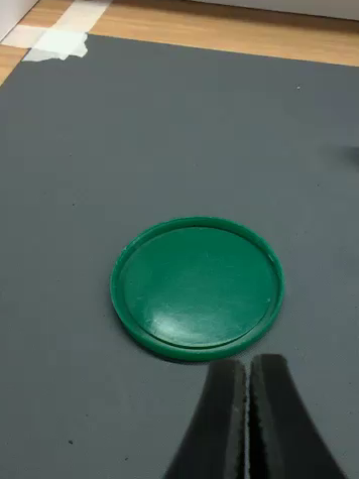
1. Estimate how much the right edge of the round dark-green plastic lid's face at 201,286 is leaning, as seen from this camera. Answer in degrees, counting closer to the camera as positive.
2
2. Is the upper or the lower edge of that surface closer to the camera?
Lower
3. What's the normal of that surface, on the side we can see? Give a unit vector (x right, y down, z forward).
[-0.05, -0.68, -0.73]
